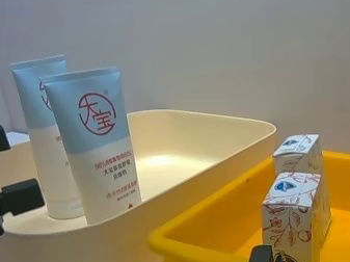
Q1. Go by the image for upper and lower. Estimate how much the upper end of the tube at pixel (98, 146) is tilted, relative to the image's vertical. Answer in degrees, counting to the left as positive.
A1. 15

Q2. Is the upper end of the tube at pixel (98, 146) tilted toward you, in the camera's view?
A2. Yes.

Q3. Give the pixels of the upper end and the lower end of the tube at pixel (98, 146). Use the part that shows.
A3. (78, 71) and (117, 218)

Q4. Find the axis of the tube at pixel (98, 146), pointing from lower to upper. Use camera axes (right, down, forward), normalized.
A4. (-0.13, -0.93, -0.34)

